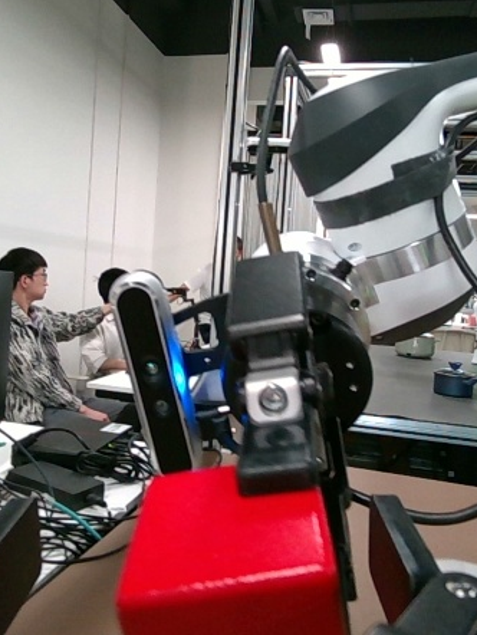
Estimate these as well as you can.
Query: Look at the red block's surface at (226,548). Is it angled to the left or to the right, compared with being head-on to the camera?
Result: To the left
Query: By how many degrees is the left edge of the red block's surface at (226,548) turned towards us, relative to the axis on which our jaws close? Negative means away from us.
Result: -10
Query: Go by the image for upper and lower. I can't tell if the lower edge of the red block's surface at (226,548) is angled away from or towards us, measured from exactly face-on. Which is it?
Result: Towards us
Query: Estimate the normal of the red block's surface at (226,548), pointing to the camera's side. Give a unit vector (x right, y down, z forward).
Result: [-0.20, -0.90, -0.40]
